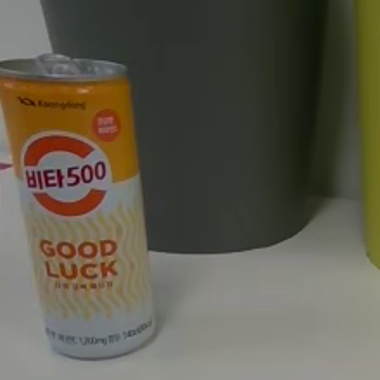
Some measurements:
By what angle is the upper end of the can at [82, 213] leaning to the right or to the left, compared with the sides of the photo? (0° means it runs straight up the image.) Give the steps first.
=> Ends: upper [58, 54]; lower [105, 357]
Result: To the left by 9°.
